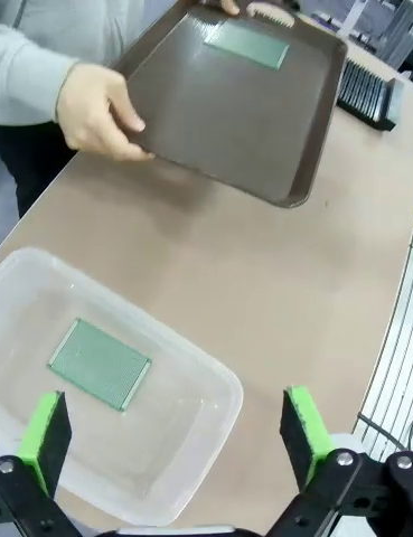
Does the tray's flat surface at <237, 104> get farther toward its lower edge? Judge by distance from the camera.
no

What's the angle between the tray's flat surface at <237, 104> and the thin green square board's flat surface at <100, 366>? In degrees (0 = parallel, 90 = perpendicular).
7°

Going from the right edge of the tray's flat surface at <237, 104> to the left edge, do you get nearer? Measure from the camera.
yes

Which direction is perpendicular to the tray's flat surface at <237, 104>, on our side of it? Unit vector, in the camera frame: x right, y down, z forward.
x=0.10, y=-0.35, z=-0.93

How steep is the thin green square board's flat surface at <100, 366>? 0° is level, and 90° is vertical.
1°

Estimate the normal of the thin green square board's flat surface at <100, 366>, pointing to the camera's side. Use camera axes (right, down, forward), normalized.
x=0.22, y=-0.35, z=-0.91

